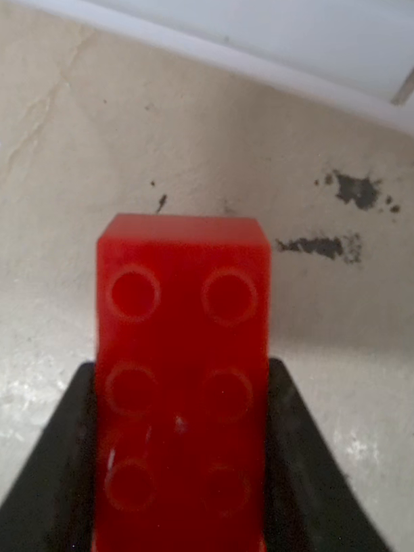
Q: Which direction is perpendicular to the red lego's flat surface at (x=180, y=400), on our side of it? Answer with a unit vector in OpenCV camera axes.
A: [0.03, 0.23, -0.97]
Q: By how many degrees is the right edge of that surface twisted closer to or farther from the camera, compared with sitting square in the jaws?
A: 2 deg closer to the camera.
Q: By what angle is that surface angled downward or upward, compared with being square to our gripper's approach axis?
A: 29 deg upward.
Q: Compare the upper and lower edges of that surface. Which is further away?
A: The lower edge.
